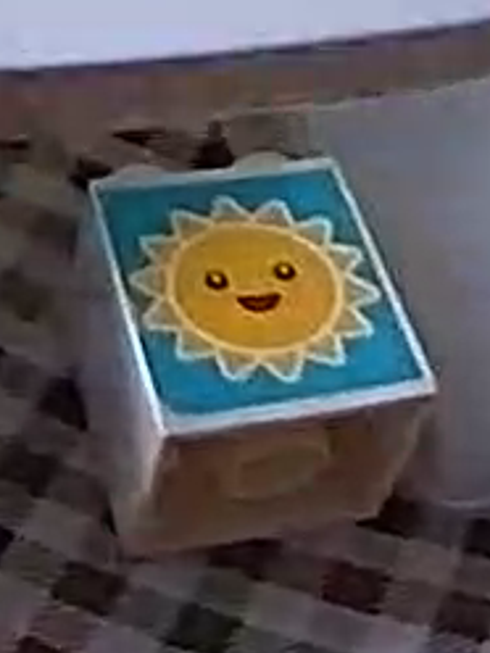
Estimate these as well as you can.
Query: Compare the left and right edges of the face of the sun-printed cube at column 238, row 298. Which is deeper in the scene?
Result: the right edge
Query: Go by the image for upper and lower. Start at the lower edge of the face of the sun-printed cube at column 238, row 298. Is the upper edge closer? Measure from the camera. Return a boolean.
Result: false
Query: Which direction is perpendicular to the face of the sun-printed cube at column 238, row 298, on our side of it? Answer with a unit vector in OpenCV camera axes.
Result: x=0.17, y=-0.57, z=-0.80
